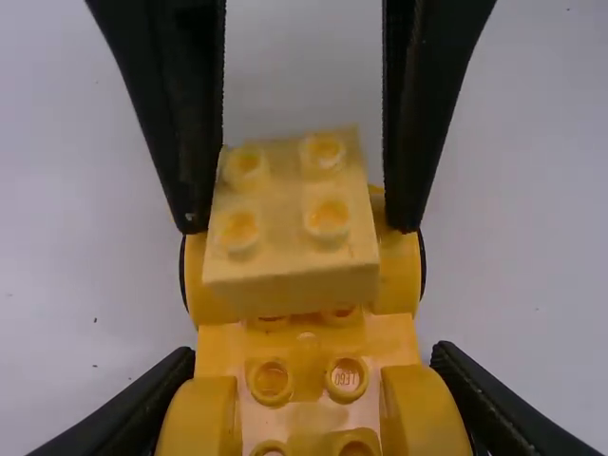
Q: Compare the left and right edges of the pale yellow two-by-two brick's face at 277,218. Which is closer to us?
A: Right
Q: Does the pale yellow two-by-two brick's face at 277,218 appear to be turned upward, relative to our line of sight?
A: Yep
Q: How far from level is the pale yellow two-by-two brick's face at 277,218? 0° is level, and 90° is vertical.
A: 8°
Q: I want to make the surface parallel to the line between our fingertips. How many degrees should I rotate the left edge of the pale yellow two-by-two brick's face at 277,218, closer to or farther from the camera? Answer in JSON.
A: {"turn": "closer", "degrees": 7}
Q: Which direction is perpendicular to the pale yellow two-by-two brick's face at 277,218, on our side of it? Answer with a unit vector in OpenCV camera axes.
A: (-0.14, -0.49, -0.86)
